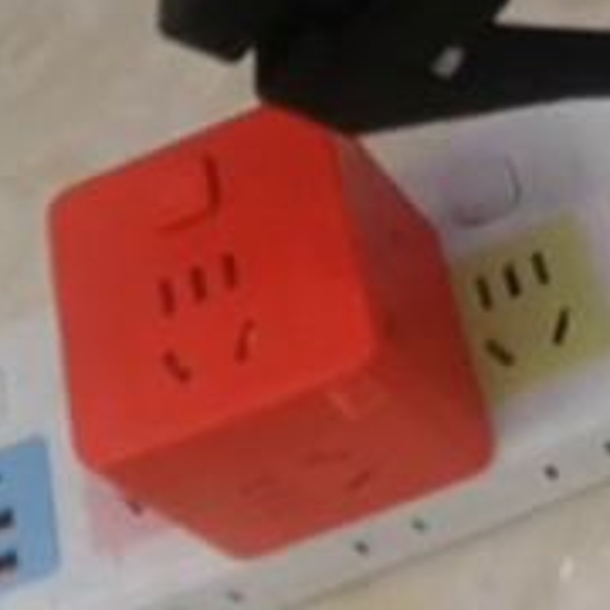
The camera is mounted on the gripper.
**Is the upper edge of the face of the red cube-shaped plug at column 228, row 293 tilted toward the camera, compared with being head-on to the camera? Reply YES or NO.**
NO

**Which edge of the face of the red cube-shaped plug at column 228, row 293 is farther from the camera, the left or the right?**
the left edge

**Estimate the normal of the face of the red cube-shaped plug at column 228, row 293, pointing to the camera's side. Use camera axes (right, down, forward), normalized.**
(-0.41, -0.39, -0.82)

